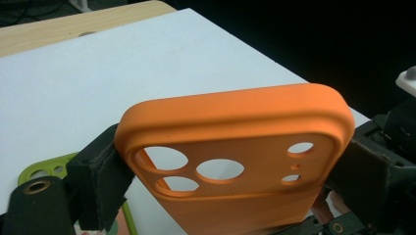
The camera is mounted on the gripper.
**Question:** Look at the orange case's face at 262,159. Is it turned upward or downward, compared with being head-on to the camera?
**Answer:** Downward

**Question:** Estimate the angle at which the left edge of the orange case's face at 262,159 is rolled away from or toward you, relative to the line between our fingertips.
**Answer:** Away from me by 1 degree

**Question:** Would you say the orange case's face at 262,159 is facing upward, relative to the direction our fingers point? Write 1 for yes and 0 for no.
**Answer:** 0

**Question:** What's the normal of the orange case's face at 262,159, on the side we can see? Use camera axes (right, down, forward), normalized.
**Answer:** [-0.02, 0.71, -0.71]

